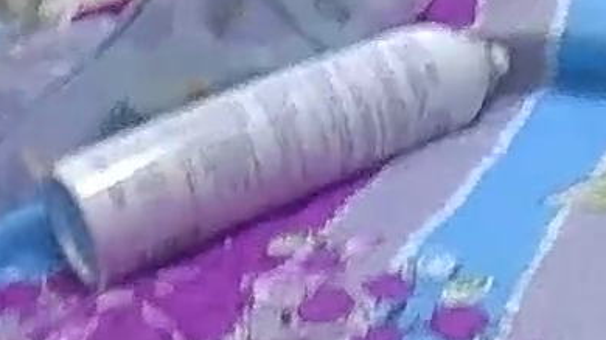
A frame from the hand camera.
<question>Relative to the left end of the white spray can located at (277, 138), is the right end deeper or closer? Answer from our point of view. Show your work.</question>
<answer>Ends: right (502, 47); left (59, 247)
Axis, left to right (right, down, forward): [0.81, -0.37, 0.45]
Result: Deeper</answer>
